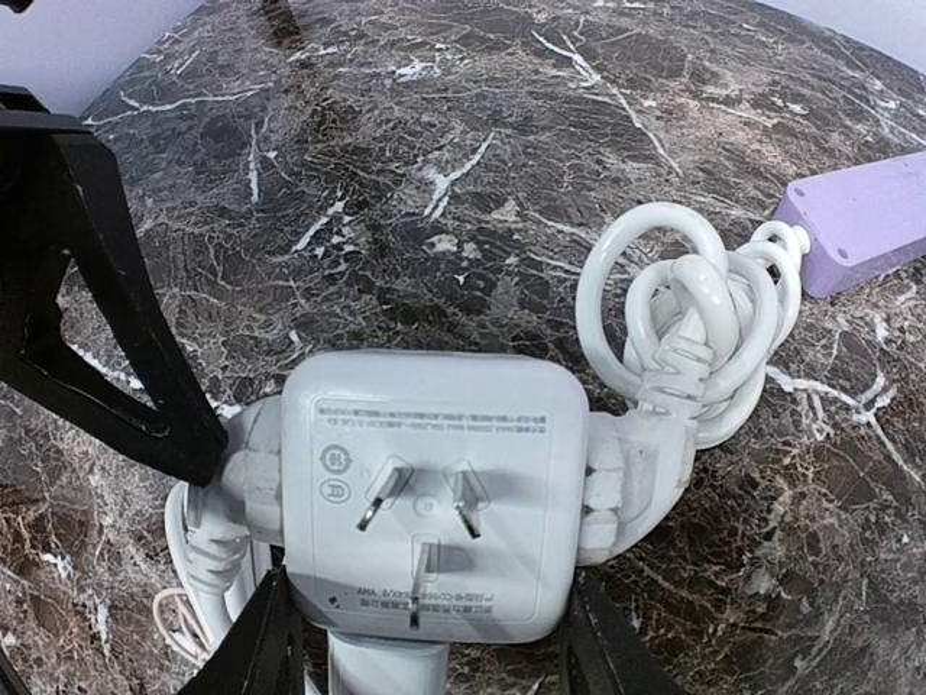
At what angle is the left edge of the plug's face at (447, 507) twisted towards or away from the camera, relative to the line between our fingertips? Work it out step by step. Normal (right, down, forward): (-0.01, -0.01, -1.00)
Line between the fingertips: (1.00, -0.01, 0.02)
Result: 1 degree away
